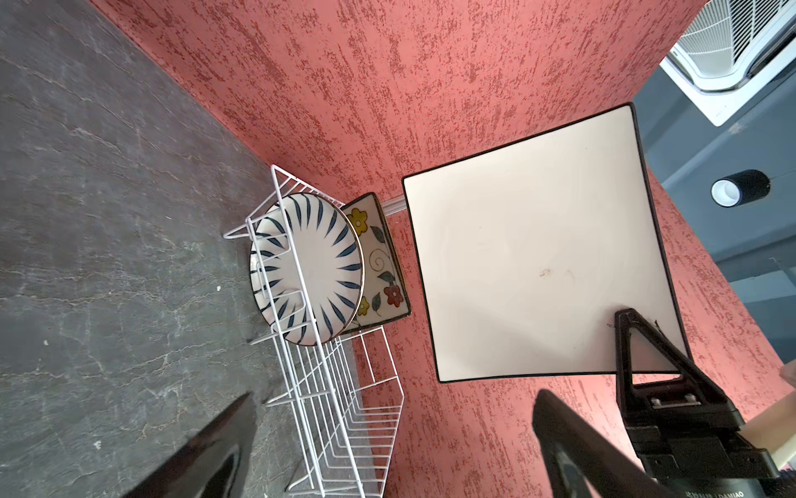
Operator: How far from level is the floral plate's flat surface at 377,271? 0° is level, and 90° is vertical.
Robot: 69 deg
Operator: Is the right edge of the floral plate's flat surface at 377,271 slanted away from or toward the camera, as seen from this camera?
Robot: toward
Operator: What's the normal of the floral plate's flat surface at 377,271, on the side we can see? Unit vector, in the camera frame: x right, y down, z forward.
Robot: [-0.47, 0.06, -0.88]
